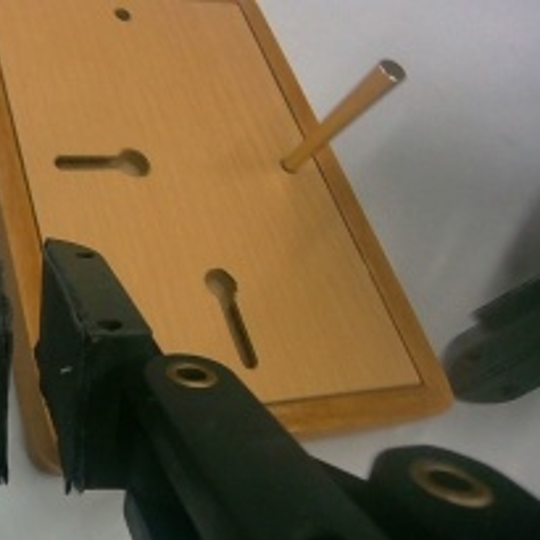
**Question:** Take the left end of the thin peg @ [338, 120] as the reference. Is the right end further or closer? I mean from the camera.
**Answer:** Closer.

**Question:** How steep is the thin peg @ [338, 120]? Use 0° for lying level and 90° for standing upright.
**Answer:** 89 deg.

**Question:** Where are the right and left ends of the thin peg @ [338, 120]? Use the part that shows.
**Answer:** [398, 63] and [285, 169]

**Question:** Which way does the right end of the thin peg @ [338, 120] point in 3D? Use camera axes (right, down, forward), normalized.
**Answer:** x=0.58, y=-0.47, z=-0.67

